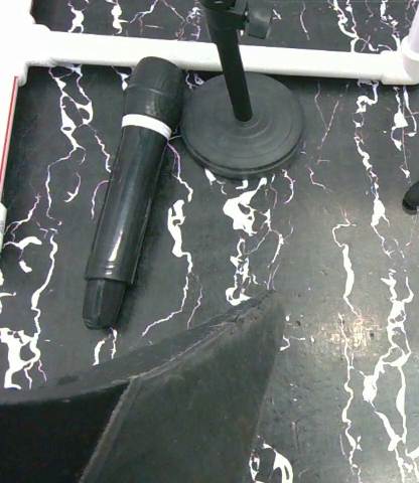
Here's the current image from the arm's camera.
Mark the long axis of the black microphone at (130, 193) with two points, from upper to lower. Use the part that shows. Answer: (165, 60) and (96, 329)
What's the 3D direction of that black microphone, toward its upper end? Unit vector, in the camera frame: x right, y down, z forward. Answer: [0.17, -0.96, 0.23]
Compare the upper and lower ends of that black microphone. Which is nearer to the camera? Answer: Lower
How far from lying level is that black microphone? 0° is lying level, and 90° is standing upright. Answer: 4 degrees
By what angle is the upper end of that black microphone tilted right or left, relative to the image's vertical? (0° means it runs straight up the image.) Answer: 14 degrees right
